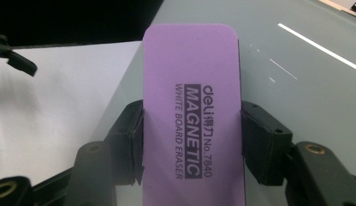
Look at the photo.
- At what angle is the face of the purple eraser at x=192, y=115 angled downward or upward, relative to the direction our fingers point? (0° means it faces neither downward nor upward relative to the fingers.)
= Upward by 23 deg.
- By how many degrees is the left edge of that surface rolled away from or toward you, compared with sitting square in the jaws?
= Away from me by 1 deg.
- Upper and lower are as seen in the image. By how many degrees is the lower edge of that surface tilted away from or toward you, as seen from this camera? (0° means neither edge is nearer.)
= Toward me by 1 deg.
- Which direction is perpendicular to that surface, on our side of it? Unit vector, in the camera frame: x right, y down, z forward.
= [0.01, -0.08, -1.00]
